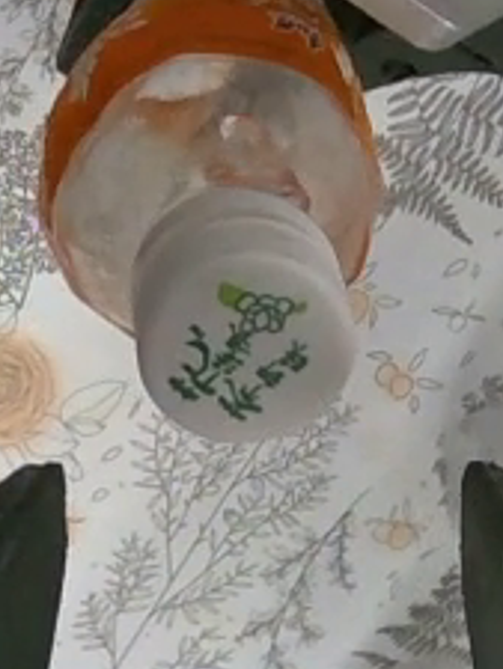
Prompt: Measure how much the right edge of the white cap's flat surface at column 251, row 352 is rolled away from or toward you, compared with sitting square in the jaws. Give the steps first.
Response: Normal (right, down, forward): [0.05, 0.53, -0.85]
Line between the fingertips: [1.00, 0.00, -0.02]
Result: 4° away.

